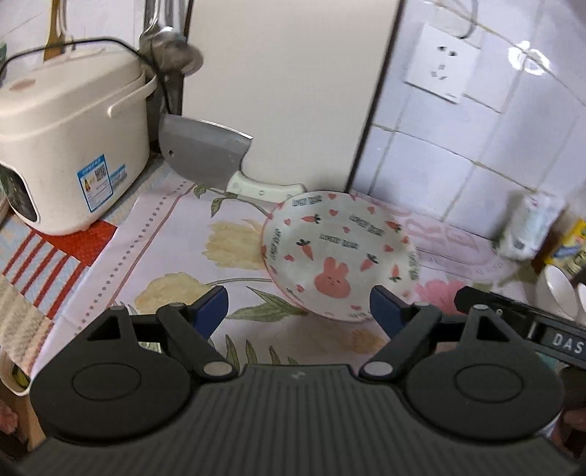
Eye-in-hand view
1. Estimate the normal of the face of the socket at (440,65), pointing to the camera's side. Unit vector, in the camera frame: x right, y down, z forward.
x=-0.20, y=0.71, z=-0.68
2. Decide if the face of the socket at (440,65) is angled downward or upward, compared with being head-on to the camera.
down
